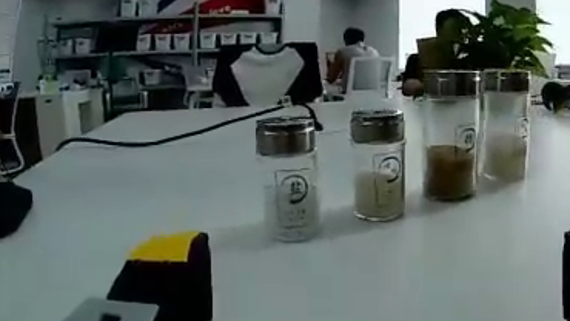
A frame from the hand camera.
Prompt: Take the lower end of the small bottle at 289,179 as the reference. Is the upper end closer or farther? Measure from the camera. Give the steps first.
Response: Ends: upper 282,117; lower 298,241
Axis, lower to upper (right, down, forward): x=-0.10, y=-0.97, z=-0.22
Result: closer

